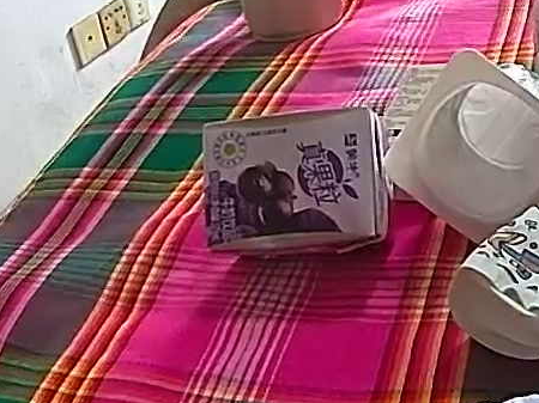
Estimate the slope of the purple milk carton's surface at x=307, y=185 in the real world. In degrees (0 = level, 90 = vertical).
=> 49 degrees
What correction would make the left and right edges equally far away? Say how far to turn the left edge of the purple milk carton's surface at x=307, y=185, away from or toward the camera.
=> Turn it toward the camera by 18 degrees
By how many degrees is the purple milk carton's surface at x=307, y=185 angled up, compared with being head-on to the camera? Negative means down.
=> 7
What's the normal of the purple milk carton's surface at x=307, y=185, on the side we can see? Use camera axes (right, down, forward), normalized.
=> x=-0.36, y=-0.10, z=-0.93
